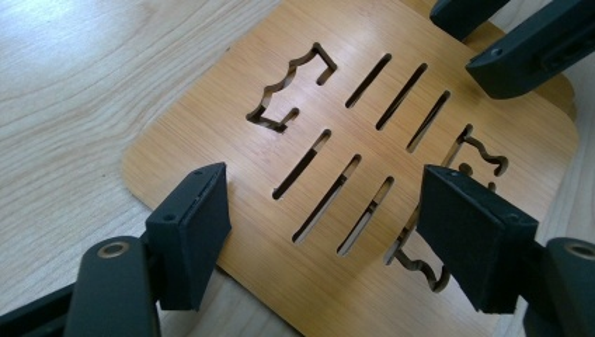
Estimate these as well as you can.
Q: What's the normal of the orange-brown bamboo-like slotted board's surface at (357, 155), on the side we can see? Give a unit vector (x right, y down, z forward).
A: [0.15, -0.33, -0.93]
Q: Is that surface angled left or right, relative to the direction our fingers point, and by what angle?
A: 11° right
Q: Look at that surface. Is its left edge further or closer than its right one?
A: closer
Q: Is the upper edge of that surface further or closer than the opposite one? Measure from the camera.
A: further
